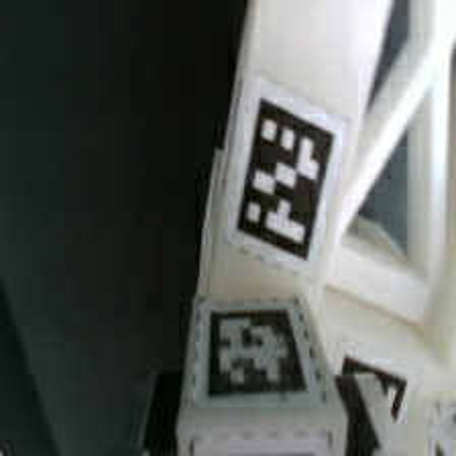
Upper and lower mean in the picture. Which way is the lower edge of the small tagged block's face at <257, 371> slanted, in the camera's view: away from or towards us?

Towards.

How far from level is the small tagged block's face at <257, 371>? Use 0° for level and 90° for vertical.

89 degrees.

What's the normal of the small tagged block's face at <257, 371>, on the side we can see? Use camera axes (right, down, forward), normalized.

(-0.02, -0.94, -0.34)

